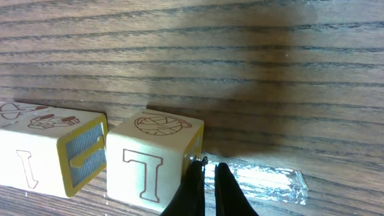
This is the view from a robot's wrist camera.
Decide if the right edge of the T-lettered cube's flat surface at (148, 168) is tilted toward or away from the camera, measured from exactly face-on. Toward the camera.
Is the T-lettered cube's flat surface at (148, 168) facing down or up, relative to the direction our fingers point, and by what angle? 14 degrees up.
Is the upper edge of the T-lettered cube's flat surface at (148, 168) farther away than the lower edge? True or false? False.
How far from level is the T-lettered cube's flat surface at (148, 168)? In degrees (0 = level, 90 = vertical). 4 degrees.
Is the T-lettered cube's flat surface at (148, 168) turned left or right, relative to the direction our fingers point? Left.
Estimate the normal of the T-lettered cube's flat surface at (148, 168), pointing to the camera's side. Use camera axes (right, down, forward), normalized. (-0.30, 0.25, -0.92)
